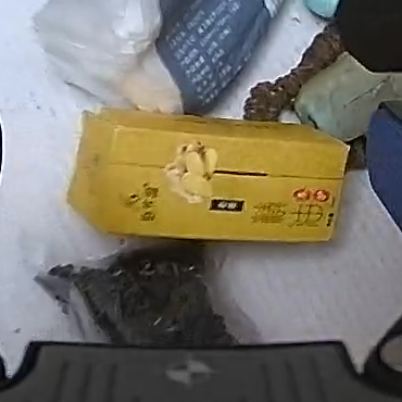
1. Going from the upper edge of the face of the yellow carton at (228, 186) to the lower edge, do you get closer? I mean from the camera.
Nope.
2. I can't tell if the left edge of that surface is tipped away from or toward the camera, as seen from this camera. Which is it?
Toward.
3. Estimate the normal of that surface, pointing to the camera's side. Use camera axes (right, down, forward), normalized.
(0.18, 0.22, -0.96)
